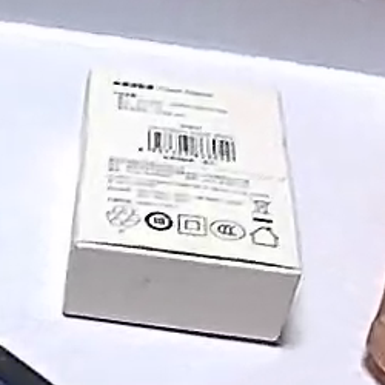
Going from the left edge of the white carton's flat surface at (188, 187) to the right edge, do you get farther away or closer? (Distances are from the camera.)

Farther away.

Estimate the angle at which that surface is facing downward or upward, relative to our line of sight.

Up by 50°.

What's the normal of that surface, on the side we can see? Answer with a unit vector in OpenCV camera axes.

[0.19, -0.75, -0.63]

